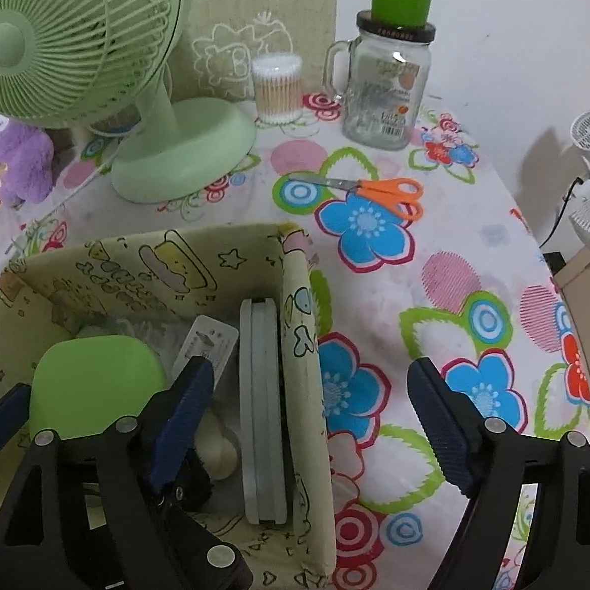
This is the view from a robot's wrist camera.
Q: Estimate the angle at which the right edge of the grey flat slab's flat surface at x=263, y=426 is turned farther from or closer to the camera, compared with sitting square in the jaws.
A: 1° closer
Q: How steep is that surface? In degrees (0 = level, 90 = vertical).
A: 1°
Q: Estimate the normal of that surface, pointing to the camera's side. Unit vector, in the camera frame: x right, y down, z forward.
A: x=-0.05, y=-0.44, z=-0.90
